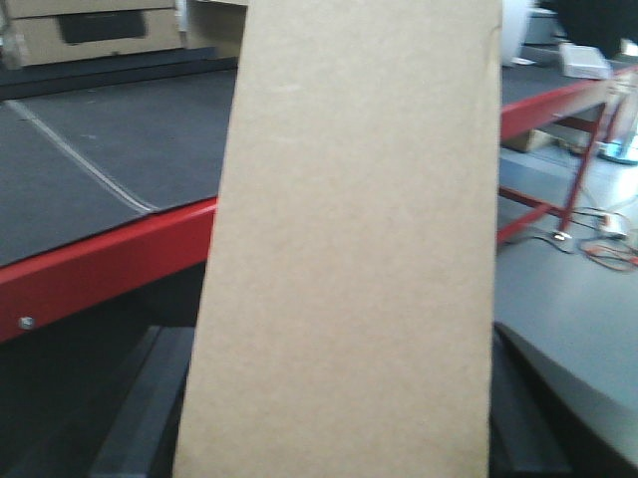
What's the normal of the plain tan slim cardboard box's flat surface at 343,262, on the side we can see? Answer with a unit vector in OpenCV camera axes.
(-0.04, -0.12, -0.99)
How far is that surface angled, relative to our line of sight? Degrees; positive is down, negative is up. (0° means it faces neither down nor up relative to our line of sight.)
-4
